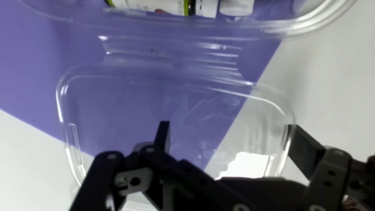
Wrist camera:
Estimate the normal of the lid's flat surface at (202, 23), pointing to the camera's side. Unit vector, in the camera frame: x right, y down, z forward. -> [-0.12, 0.21, -0.97]
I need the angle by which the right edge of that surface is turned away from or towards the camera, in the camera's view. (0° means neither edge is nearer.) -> 3° towards
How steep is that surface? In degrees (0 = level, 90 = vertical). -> 2°
